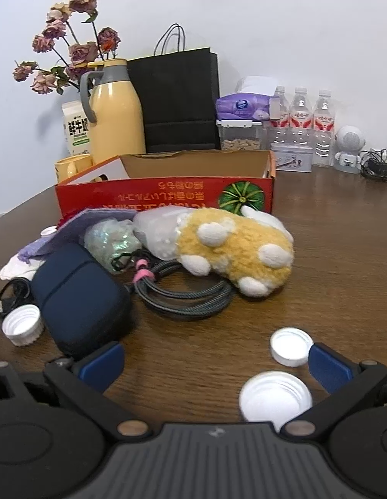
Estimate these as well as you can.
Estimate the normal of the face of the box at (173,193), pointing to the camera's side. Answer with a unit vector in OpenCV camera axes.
(-0.22, 0.51, -0.83)

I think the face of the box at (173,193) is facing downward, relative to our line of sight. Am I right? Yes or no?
Yes

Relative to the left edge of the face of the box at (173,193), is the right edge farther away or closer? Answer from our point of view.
Closer

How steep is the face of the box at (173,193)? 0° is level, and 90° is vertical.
88°

